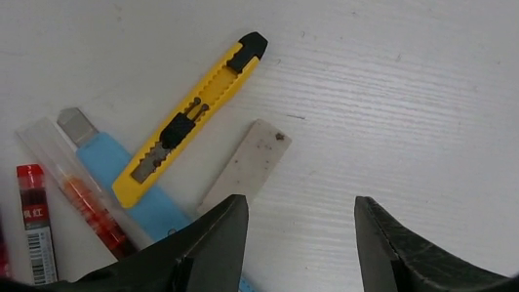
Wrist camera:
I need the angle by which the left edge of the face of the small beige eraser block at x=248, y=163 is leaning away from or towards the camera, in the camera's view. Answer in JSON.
{"direction": "towards", "degrees": 5}
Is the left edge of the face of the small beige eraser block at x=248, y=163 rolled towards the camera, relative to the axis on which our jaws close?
yes
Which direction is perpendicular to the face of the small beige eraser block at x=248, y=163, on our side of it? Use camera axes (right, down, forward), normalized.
[0.11, -0.01, -0.99]
